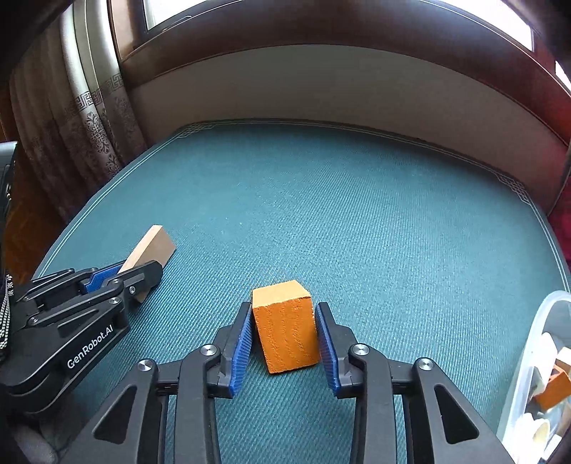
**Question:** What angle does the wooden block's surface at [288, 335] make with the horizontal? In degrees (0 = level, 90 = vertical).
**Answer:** 42 degrees

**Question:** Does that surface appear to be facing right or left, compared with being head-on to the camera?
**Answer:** Right

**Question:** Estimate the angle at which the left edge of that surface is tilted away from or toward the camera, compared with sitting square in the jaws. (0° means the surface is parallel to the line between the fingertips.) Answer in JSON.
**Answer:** {"direction": "toward", "degrees": 7}

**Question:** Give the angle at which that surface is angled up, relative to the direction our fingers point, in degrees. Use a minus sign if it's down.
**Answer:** 13

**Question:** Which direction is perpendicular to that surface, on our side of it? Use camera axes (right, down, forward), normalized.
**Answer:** (0.12, -0.05, -0.99)

